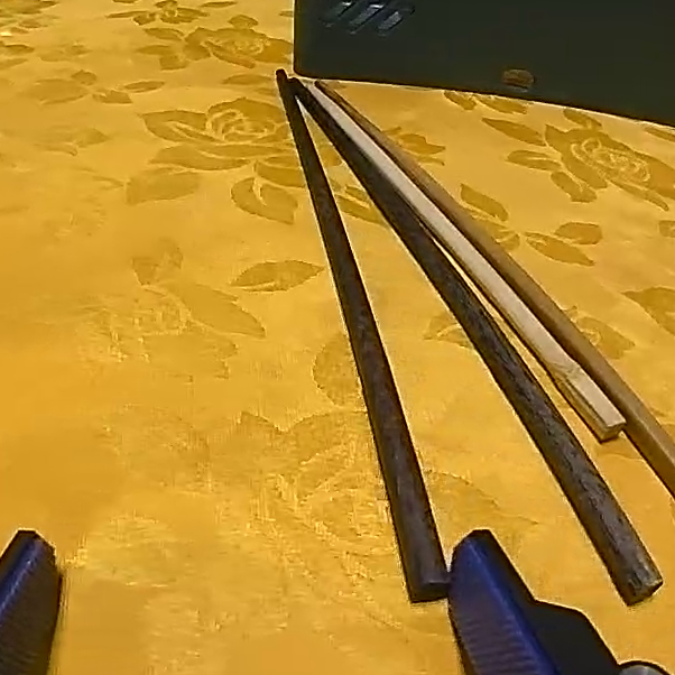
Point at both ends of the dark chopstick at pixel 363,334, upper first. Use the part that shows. 280,71 and 432,601
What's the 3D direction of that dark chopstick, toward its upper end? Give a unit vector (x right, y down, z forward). [-0.16, -0.67, 0.73]
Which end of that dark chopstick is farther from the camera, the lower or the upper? upper
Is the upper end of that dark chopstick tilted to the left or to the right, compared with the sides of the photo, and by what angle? left by 16 deg
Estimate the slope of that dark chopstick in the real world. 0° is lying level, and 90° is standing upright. 1 deg
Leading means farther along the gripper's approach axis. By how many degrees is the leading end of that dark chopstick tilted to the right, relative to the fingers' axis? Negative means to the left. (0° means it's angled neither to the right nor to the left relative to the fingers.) -4
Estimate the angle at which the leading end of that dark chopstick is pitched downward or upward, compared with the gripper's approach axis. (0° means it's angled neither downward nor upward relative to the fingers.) up by 29 deg
